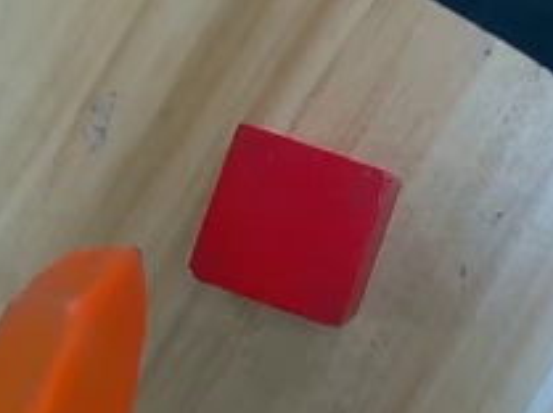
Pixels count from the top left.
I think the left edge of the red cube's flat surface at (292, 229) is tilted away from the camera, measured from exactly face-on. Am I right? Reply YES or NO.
YES
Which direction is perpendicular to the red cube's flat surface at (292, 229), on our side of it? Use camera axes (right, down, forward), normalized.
(-0.19, 0.02, -0.98)
